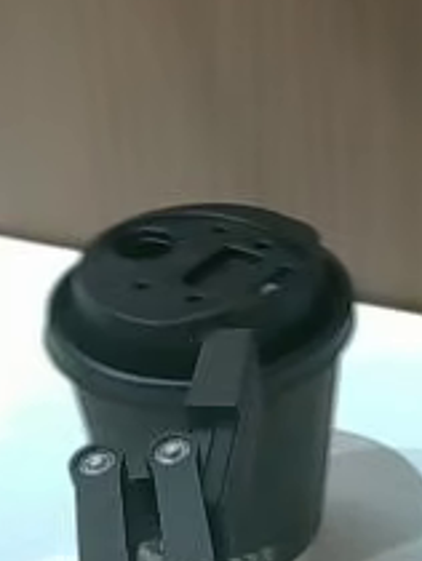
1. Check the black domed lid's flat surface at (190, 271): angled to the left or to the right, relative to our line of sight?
left
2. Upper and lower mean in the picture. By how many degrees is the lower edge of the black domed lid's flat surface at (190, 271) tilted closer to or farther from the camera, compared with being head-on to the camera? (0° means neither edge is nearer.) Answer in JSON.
{"direction": "closer", "degrees": 62}
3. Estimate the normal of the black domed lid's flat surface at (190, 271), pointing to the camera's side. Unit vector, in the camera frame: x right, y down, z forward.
[-0.11, -0.87, -0.48]
